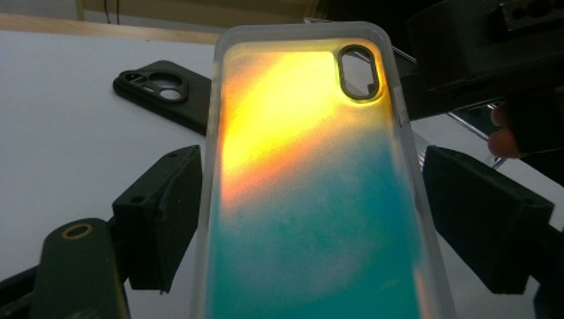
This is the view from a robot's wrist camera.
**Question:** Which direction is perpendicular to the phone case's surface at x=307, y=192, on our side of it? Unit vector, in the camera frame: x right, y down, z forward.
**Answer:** [-0.07, -0.35, -0.93]

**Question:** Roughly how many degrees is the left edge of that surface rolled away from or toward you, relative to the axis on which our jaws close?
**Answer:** 4 degrees away from me

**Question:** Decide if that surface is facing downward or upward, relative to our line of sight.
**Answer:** Upward

